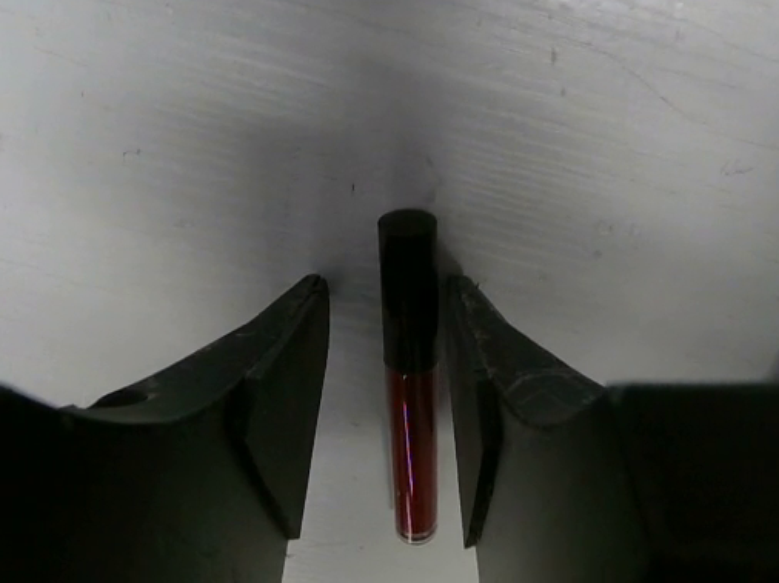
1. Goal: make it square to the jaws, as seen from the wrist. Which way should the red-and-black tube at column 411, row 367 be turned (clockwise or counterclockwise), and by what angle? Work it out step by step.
Ends: upper column 404, row 209; lower column 419, row 543
Axis, lower to upper (right, down, forward): x=-0.05, y=-0.84, z=-0.55
Fingers: x=0.02, y=-0.84, z=0.54
Result: turn it 2 deg clockwise
